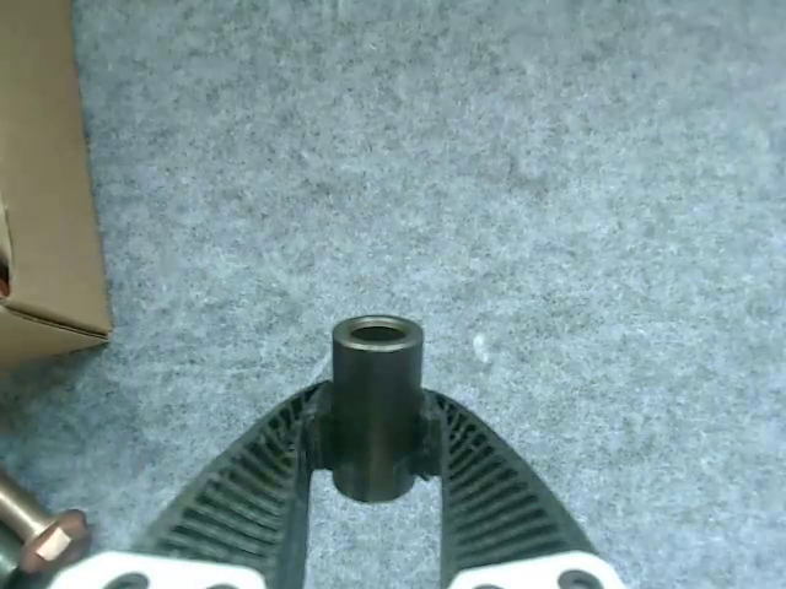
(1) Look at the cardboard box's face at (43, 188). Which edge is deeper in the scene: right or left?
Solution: right
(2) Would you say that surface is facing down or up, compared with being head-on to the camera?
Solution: up
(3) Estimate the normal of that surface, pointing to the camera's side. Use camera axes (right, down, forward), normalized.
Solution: [0.97, -0.24, 0.00]
